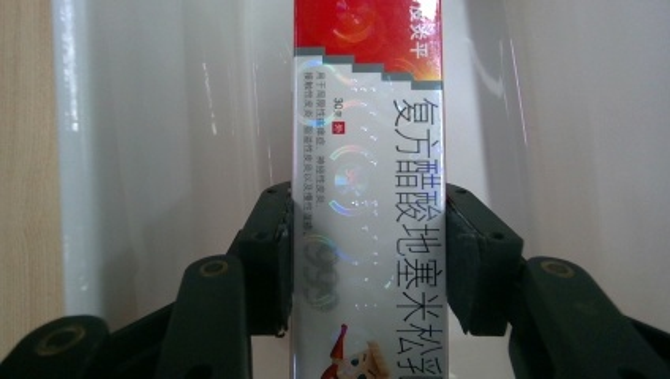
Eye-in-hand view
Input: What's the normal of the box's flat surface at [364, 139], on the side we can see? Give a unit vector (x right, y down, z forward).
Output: x=0.01, y=-0.02, z=-1.00
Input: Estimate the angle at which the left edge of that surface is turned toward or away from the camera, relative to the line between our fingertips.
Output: 0°
